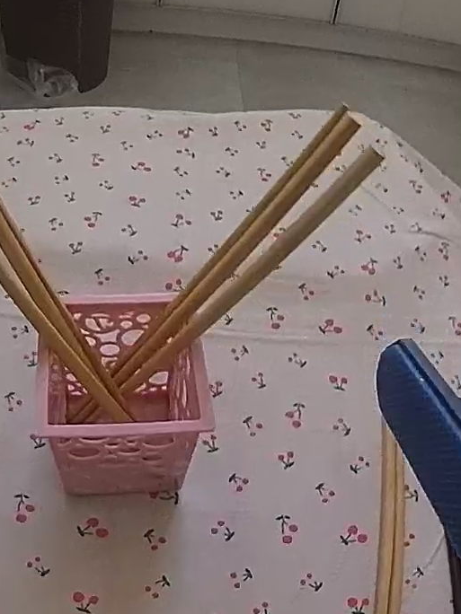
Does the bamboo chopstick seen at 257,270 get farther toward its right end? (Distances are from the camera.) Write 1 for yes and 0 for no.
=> 0
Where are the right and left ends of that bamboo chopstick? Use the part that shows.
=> 377,152 and 131,383
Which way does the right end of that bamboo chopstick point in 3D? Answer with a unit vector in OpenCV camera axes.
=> [0.64, -0.58, -0.51]
